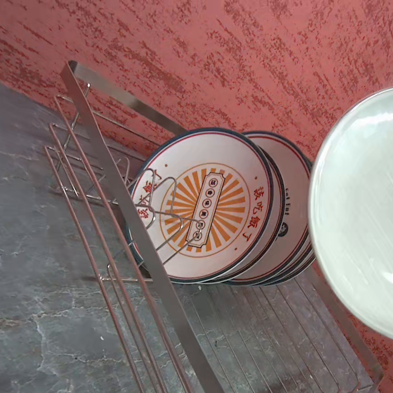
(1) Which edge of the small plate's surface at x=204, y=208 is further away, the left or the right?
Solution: left
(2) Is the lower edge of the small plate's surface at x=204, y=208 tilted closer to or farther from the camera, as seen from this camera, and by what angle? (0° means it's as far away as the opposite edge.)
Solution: closer by 27 degrees
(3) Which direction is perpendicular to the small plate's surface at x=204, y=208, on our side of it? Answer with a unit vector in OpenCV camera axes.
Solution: x=-0.38, y=-0.46, z=-0.80
